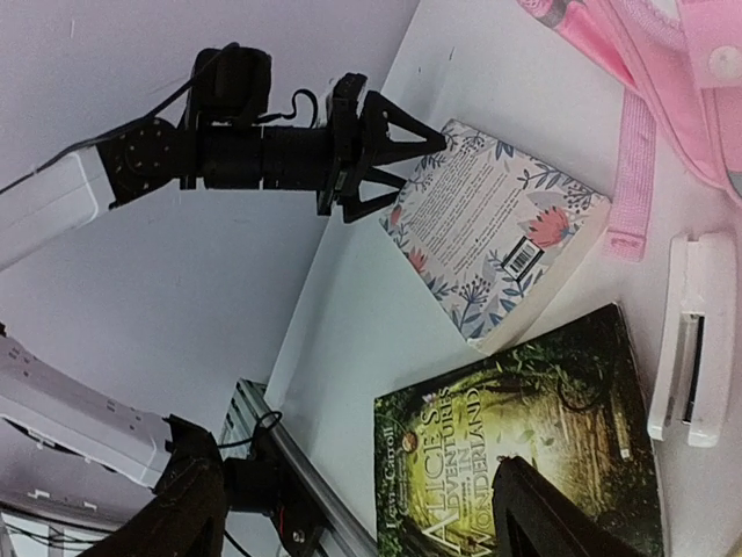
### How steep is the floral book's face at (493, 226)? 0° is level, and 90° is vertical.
3 degrees

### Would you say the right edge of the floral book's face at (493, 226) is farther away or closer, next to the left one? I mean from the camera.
Closer

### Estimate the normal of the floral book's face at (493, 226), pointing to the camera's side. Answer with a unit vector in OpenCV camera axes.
x=-0.76, y=-0.34, z=-0.56

